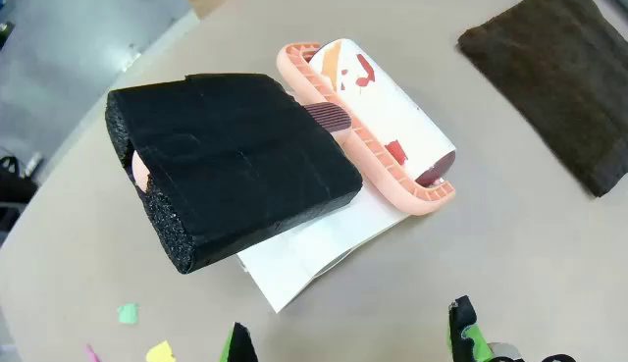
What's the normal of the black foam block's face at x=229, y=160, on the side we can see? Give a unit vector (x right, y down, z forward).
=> [0.46, -0.59, -0.67]
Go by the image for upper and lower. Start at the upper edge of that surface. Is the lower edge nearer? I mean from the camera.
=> yes
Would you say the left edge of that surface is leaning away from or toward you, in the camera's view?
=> toward
